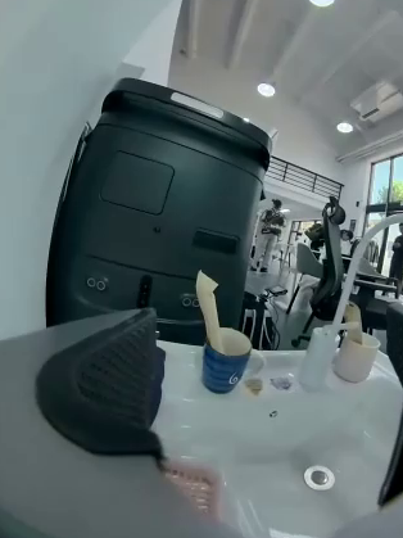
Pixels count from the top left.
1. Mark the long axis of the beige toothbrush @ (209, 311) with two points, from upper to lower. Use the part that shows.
(202, 271) and (218, 353)
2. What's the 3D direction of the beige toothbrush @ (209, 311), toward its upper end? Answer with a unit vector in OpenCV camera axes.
[-0.14, -0.94, -0.31]
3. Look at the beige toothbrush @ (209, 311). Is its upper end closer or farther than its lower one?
Closer.
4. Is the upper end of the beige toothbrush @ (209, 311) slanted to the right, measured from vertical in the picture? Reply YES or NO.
NO
